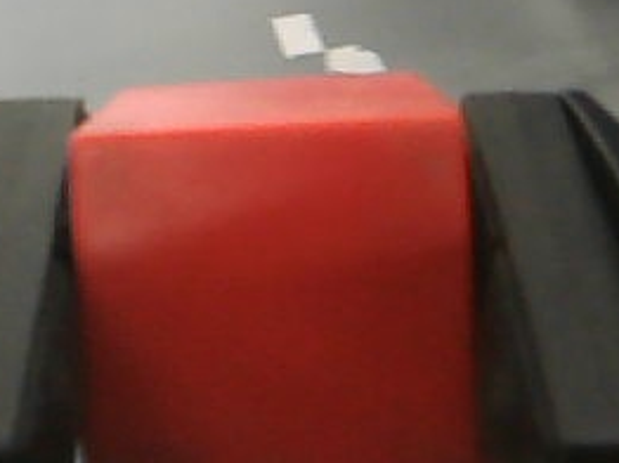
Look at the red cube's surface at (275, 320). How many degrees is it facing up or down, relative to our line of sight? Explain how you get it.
Normal (right, down, forward): [0.05, 0.48, -0.88]
Result: Down by 32 degrees.
